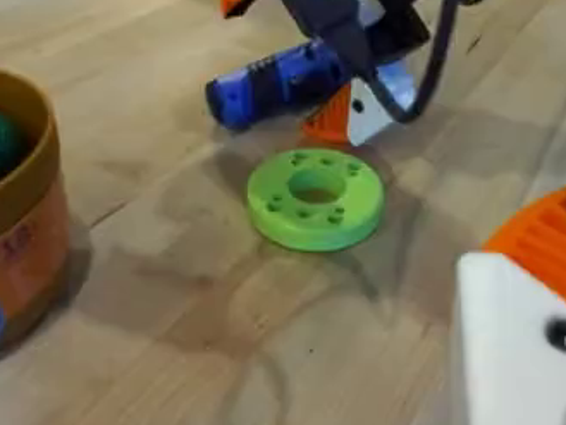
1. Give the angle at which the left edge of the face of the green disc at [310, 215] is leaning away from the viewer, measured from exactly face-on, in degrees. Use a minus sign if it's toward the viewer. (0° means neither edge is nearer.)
-3
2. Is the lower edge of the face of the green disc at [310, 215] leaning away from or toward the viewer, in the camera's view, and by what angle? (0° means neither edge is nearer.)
toward the viewer by 48°
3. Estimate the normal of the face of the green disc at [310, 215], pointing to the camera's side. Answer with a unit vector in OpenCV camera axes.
[0.00, -0.74, -0.67]
